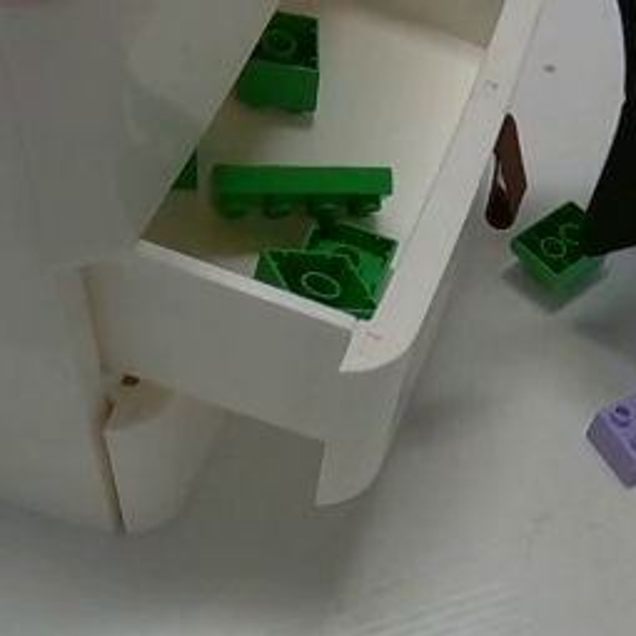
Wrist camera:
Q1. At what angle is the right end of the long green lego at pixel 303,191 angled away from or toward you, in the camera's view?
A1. 9° away from me.

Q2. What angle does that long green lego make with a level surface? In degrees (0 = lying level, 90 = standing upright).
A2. 2°.

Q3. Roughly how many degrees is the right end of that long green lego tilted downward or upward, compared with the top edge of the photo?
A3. 2° downward.

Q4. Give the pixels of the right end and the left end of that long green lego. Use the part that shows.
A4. 392,195 and 212,188

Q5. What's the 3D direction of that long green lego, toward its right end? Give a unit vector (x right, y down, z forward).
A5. [0.98, -0.03, 0.17]

